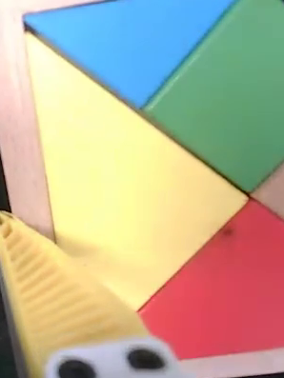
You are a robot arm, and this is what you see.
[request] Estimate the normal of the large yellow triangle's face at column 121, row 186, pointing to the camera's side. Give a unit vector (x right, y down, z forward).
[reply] (0.24, 0.35, -0.90)
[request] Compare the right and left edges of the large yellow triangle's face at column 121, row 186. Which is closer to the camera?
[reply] Left.
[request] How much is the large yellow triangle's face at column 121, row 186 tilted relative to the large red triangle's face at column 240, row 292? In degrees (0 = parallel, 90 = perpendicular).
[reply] 3°.
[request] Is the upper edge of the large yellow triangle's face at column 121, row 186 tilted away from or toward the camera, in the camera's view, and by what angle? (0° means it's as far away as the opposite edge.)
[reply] 21° toward.
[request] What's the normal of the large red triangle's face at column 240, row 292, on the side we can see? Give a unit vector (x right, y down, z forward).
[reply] (0.30, 0.35, -0.89)
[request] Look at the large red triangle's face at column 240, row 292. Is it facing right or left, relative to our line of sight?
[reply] Right.
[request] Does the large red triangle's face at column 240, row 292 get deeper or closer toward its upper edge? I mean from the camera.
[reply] Closer.
